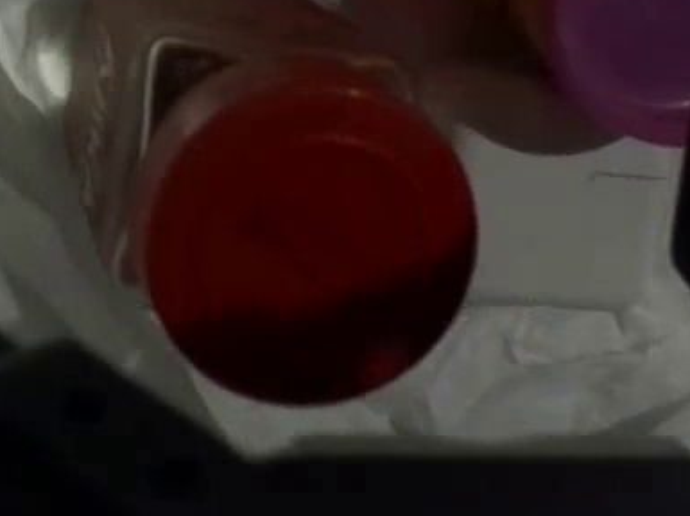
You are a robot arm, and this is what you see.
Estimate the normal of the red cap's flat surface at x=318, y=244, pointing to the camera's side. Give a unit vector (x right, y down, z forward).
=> x=0.27, y=0.30, z=-0.92
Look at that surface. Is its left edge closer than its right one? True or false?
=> true
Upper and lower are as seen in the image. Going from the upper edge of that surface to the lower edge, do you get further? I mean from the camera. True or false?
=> true
